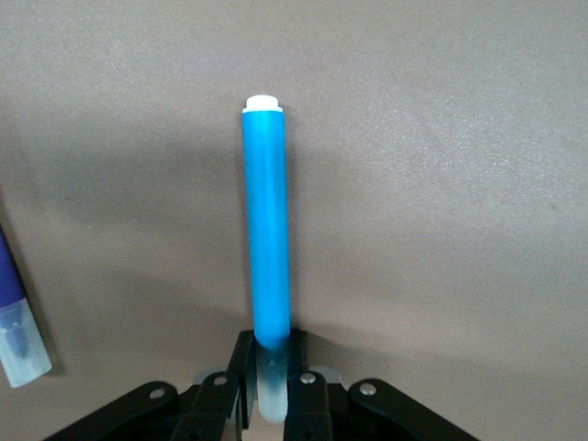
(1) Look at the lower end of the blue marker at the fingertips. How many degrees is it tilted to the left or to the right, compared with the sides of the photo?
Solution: 3° right
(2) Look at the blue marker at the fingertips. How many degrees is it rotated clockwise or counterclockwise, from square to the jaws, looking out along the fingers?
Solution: 2° CCW
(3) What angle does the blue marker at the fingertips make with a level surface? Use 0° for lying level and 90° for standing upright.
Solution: 2°
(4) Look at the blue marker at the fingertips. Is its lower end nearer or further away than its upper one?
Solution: Further away
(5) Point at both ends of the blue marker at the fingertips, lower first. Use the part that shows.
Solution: <275, 348> and <261, 96>
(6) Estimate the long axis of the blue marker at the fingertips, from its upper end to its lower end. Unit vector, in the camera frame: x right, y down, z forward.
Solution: [0.04, 0.98, 0.20]
